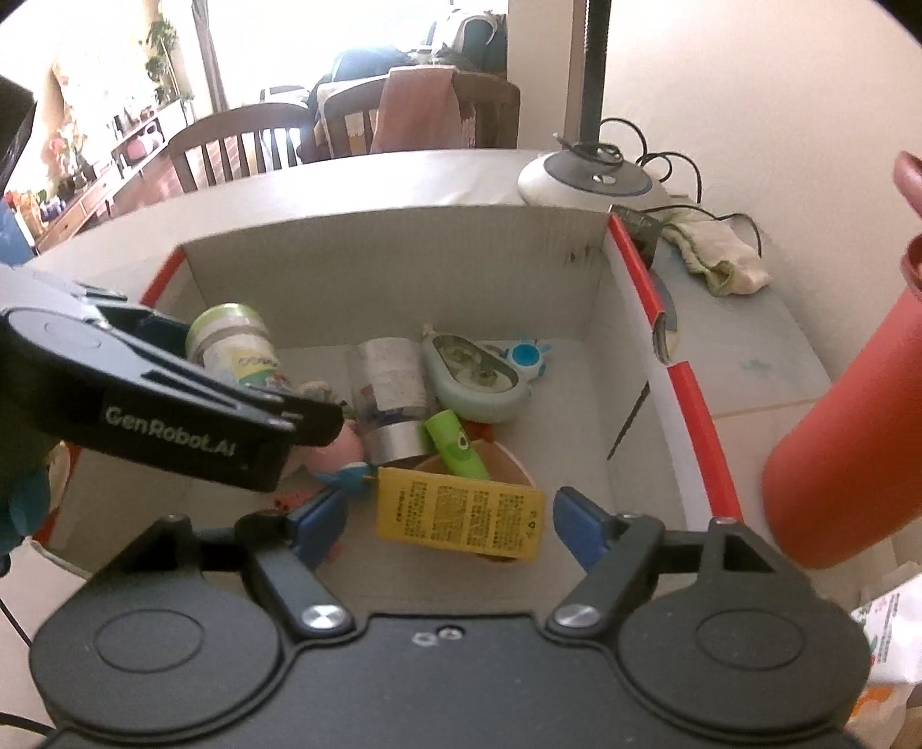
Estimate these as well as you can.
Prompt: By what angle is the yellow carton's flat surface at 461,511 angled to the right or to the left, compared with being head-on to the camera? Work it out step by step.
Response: Normal (right, down, forward): [0.00, -0.25, -0.97]
Result: 0°

